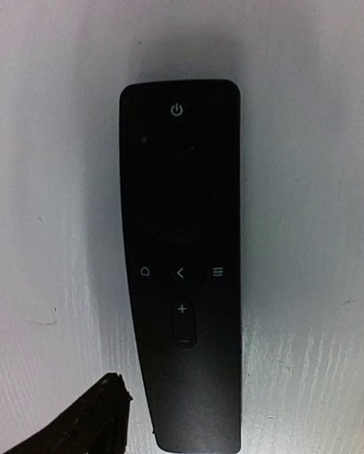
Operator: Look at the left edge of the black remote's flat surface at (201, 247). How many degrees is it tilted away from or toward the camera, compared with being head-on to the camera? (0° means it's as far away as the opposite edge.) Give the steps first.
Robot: Normal (right, down, forward): [-0.18, 0.21, -0.96]
Result: 7° away.
